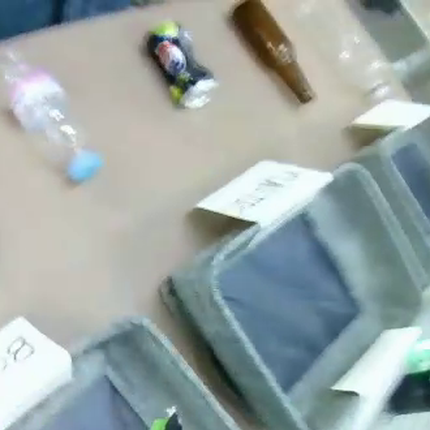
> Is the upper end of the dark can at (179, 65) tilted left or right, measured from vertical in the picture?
Left
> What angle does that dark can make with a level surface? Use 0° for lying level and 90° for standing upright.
7 degrees
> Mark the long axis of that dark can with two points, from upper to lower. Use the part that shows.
(158, 25) and (201, 106)
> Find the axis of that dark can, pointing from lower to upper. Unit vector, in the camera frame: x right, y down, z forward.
(-0.47, -0.88, -0.01)
